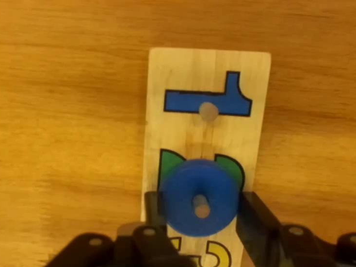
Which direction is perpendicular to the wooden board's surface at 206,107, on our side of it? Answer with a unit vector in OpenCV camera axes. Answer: (0.05, 0.16, -0.99)
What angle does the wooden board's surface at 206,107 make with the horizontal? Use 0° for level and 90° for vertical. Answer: 2 deg
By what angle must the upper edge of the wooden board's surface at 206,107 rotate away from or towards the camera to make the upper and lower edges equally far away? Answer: turn it away from the camera by 5 deg
